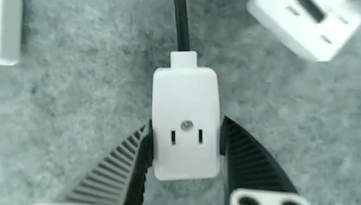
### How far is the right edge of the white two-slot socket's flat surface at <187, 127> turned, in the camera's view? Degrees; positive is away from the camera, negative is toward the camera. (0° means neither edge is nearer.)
1

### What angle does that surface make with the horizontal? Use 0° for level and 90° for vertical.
9 deg

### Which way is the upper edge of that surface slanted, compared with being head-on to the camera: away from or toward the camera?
toward

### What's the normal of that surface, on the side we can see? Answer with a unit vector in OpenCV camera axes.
(0.00, 0.09, -1.00)

